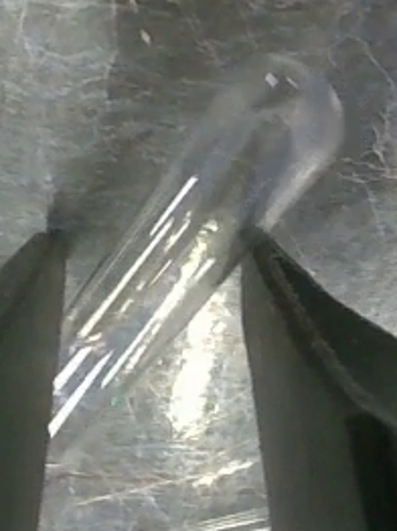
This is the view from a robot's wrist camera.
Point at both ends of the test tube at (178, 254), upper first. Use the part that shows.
(311, 69) and (38, 448)
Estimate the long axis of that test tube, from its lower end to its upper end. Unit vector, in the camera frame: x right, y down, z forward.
(0.48, -0.63, -0.61)
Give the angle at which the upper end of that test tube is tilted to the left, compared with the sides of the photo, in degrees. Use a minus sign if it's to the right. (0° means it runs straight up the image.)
-36
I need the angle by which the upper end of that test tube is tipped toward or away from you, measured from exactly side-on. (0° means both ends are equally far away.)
toward by 41°
